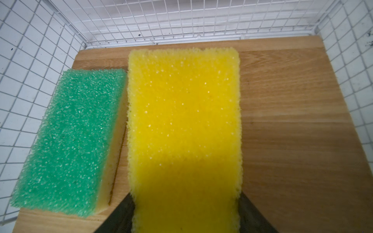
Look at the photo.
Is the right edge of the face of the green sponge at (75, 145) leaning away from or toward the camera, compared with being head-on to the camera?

Toward the camera

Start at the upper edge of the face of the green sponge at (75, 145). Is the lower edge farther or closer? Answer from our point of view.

Closer

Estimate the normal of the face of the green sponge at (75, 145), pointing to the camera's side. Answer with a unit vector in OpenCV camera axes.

x=-0.10, y=-0.31, z=-0.95

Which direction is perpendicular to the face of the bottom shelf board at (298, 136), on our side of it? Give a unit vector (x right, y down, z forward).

x=-0.11, y=-0.32, z=-0.94

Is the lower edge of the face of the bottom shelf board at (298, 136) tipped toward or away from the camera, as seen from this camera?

Toward the camera

